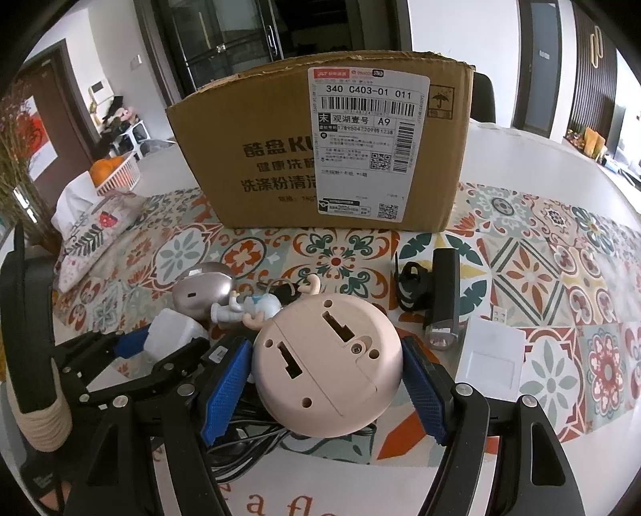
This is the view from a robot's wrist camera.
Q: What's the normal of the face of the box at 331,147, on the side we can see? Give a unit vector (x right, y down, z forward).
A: [-0.20, 0.78, -0.59]
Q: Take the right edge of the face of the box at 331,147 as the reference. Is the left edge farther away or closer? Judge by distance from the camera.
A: farther away
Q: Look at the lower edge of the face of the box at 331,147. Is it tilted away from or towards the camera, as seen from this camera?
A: away from the camera
